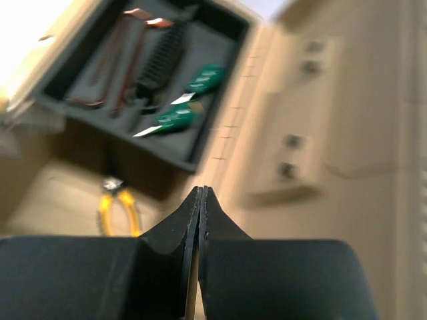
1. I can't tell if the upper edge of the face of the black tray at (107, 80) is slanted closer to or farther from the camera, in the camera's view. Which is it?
Farther
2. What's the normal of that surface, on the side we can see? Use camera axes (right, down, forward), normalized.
[0.35, -0.29, -0.89]
